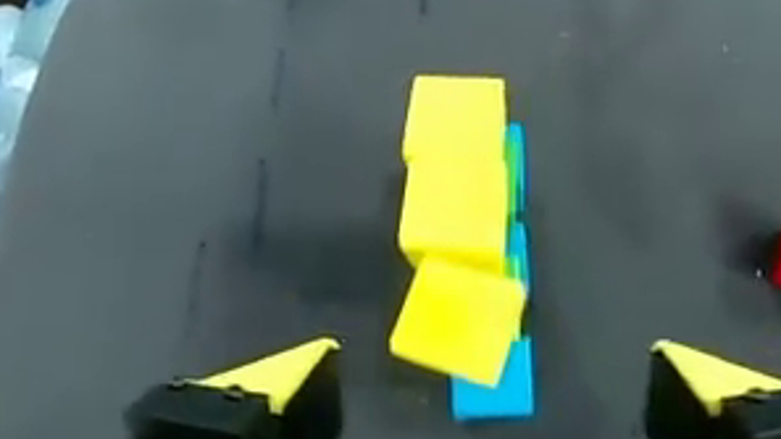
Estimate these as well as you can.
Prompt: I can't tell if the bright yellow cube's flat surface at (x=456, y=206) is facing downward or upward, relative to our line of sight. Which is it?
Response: upward

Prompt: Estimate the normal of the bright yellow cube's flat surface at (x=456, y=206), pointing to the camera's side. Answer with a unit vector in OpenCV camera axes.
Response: [-0.16, -0.33, -0.93]

